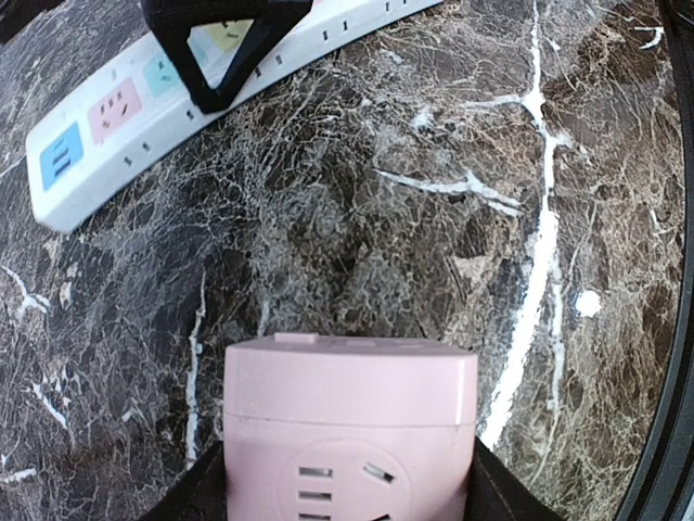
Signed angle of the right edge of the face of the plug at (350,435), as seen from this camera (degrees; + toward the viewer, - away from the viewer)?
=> 2
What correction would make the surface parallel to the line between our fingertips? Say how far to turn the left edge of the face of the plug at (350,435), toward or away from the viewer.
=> Turn it toward the viewer by 2 degrees.
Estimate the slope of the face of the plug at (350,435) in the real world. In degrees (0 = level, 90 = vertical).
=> 5 degrees.
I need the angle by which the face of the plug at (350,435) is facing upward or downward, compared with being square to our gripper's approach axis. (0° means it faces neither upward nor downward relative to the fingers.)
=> Up by 33 degrees.
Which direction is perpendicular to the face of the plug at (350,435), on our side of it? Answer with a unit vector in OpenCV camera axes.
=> [-0.04, -0.15, -0.99]
